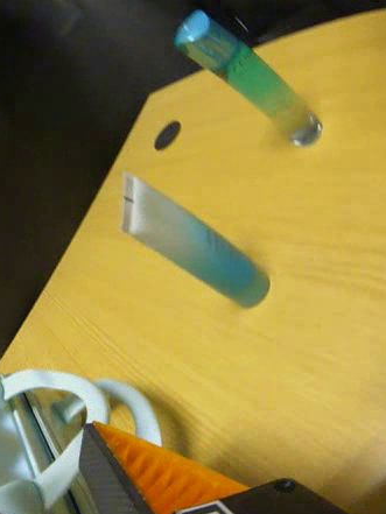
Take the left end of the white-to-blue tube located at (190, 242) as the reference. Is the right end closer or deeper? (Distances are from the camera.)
deeper
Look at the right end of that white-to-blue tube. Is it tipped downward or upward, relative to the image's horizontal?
down
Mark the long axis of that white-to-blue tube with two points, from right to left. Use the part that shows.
(262, 298) and (112, 191)
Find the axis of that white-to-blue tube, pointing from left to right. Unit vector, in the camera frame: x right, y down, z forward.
[0.58, 0.43, 0.69]
